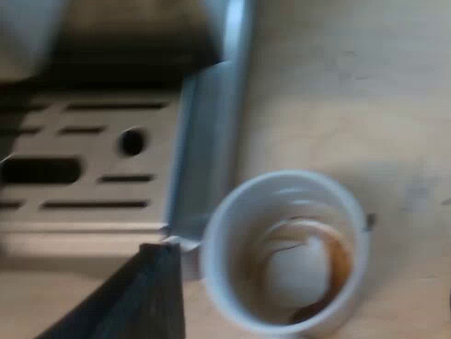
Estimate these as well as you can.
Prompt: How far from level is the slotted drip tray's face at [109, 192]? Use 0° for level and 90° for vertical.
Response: 0 degrees

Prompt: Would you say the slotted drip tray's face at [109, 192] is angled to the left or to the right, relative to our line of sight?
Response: Left

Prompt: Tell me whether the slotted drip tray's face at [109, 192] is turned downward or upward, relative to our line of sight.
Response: Up

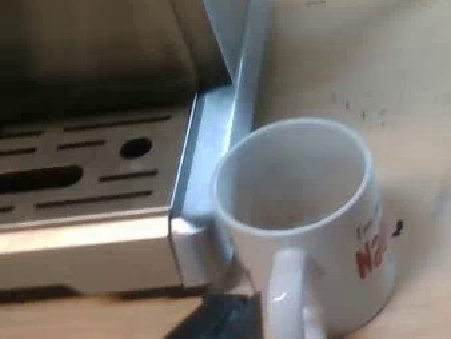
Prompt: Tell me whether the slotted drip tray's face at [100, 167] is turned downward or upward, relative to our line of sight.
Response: Up

